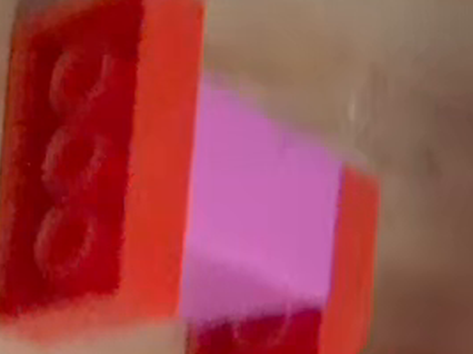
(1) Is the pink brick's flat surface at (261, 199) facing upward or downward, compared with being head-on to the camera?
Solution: up
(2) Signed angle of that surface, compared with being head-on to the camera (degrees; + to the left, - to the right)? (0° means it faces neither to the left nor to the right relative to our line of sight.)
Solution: -63
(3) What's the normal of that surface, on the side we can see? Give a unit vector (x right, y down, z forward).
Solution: (0.87, -0.20, -0.46)
